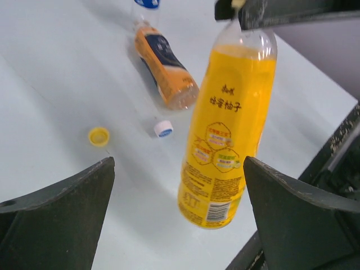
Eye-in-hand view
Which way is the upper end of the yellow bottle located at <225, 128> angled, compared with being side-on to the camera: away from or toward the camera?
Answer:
Toward
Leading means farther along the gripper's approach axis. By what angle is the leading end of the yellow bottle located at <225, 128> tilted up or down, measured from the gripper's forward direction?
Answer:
67° up
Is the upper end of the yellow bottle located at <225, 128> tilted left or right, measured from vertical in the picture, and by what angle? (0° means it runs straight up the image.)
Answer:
14° right
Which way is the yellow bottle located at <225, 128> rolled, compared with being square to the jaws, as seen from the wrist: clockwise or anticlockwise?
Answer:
Clockwise
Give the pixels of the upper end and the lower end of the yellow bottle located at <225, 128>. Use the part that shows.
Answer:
<251, 22> and <200, 226>
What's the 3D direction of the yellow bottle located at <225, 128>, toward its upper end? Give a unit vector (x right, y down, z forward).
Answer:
(0.13, -0.88, -0.45)
